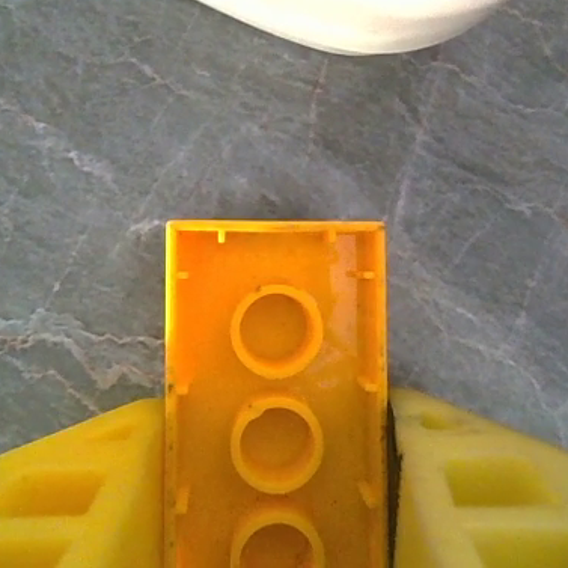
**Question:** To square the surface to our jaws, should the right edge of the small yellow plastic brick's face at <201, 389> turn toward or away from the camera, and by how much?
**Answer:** Turn it toward the camera by 6°

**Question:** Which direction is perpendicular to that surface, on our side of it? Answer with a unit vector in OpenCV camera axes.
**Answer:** (0.09, 0.01, -1.00)

